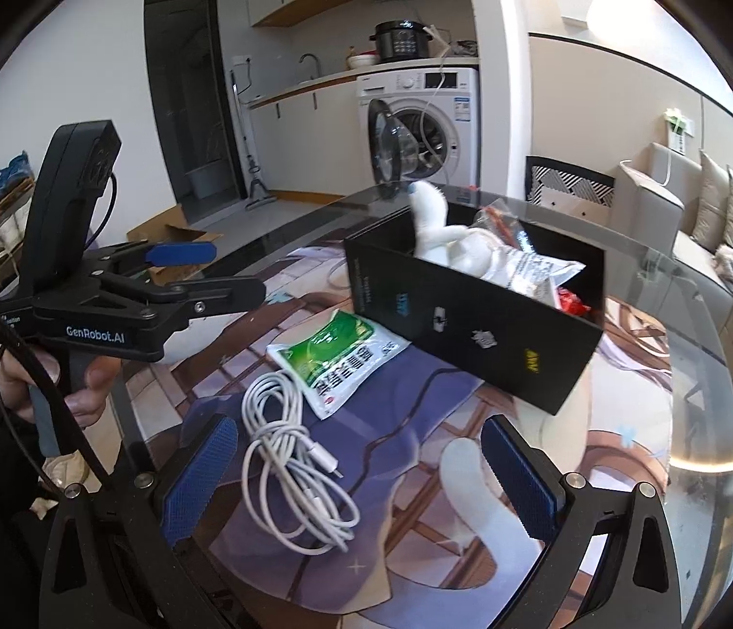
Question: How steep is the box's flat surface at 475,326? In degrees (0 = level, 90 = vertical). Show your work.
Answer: Normal (right, down, forward): x=-0.65, y=0.51, z=-0.57
Up: x=-0.09, y=-0.79, z=-0.61
Result: 90°

